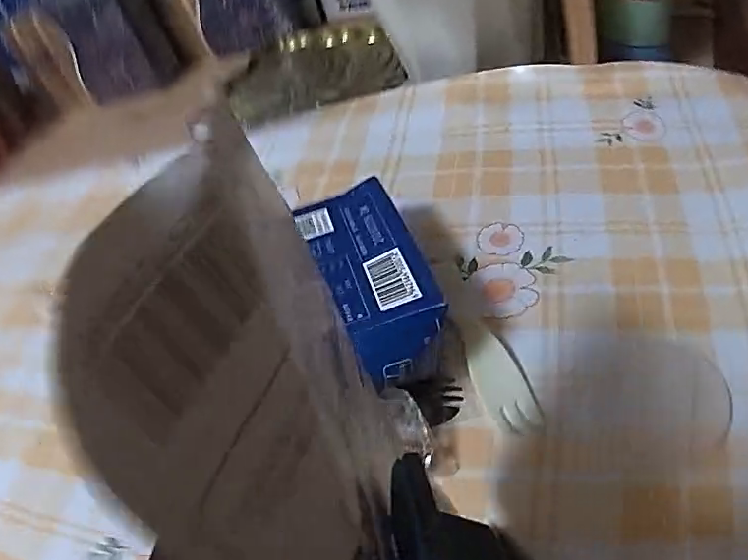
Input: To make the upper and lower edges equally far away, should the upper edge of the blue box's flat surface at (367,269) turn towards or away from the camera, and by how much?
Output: turn it towards the camera by 50°
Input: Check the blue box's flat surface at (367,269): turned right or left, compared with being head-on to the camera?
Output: left
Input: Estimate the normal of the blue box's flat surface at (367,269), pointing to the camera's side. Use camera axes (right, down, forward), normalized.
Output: (-0.28, -0.73, -0.63)
